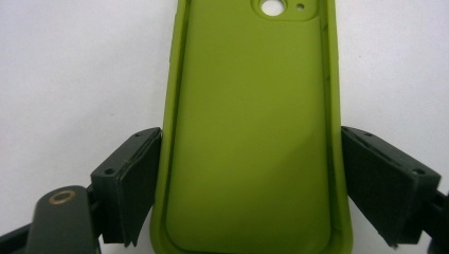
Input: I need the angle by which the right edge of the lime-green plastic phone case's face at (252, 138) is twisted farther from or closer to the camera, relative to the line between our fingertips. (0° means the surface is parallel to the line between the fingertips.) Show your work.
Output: Normal (right, down, forward): x=-0.03, y=-0.23, z=-0.97
Line between the fingertips: x=1.00, y=0.00, z=0.00
Result: 2° closer to the camera
